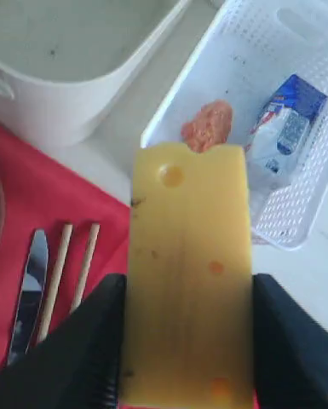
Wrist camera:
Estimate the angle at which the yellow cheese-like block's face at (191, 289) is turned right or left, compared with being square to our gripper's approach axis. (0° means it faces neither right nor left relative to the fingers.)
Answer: Left by 1 degree.
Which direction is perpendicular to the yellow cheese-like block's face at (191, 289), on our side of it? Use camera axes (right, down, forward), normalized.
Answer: (-0.04, -0.29, -0.96)
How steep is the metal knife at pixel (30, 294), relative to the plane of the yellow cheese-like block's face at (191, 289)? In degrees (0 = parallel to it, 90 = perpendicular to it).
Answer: 5 degrees.
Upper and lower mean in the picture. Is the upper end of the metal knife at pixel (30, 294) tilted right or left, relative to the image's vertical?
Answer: Right.
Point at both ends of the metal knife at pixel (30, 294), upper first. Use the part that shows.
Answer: (44, 230) and (15, 365)
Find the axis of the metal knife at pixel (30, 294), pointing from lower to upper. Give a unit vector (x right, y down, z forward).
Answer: (0.13, -0.97, 0.20)
